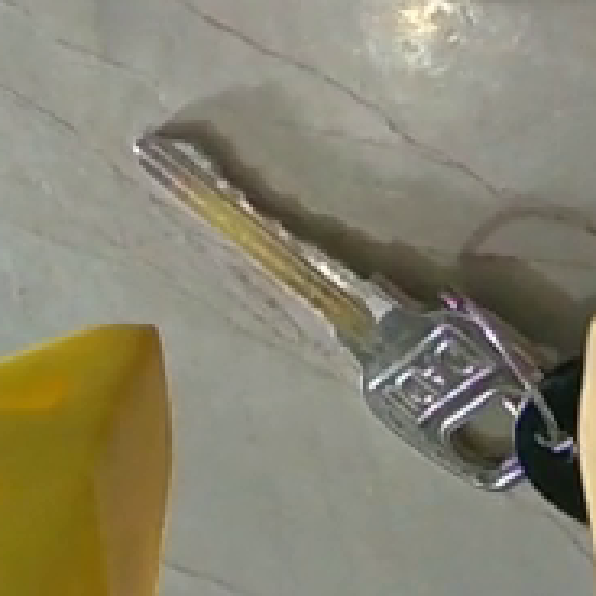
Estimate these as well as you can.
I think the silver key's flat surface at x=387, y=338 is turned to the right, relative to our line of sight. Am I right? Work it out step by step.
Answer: Normal (right, down, forward): [-0.38, 0.62, -0.69]
Result: No.
